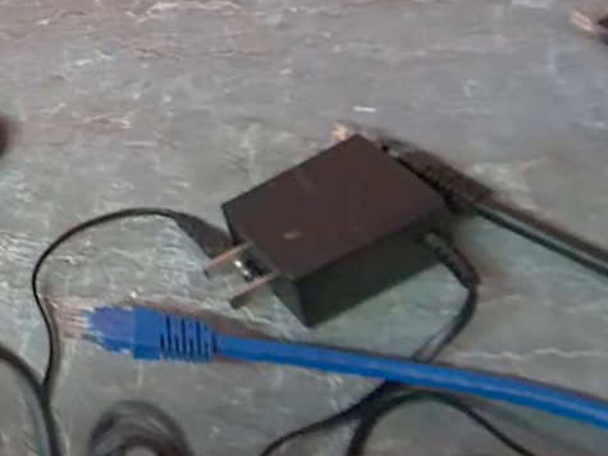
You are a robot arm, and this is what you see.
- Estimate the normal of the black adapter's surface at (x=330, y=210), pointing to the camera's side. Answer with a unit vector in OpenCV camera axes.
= x=-0.12, y=-0.60, z=-0.79
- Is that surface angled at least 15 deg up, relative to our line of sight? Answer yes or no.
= yes
